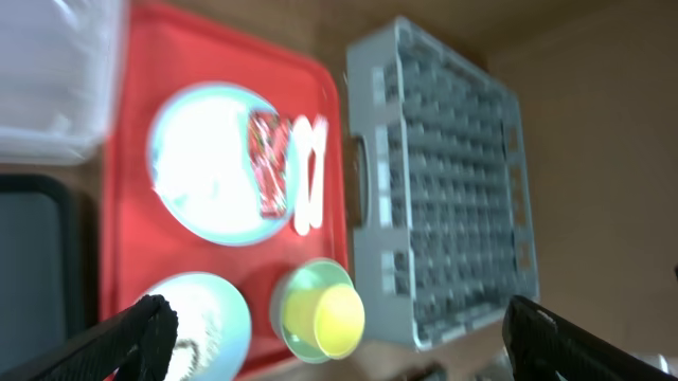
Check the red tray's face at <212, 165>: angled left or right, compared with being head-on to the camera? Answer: right
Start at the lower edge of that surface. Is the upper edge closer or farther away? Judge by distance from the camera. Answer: farther away
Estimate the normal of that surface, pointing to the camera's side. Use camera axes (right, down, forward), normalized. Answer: x=0.66, y=-0.13, z=-0.74
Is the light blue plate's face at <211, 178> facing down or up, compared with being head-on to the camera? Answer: up
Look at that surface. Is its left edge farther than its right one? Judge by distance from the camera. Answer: no
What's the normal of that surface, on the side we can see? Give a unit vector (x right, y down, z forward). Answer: x=0.68, y=-0.13, z=-0.72
